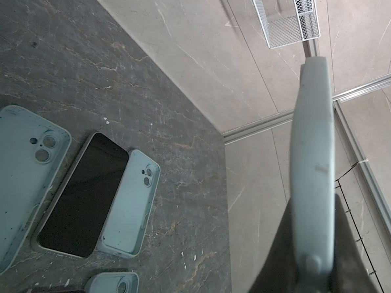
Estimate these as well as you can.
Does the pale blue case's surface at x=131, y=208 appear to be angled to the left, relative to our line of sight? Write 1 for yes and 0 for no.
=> 0
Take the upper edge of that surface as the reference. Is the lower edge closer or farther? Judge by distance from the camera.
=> Closer
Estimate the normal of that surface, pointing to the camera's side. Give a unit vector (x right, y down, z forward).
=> [0.87, -0.25, -0.41]
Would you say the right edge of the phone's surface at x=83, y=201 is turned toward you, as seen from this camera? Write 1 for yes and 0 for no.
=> 0
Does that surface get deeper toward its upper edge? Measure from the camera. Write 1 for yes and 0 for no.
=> 1
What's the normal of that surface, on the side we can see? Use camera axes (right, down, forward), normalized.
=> [0.85, -0.27, -0.45]
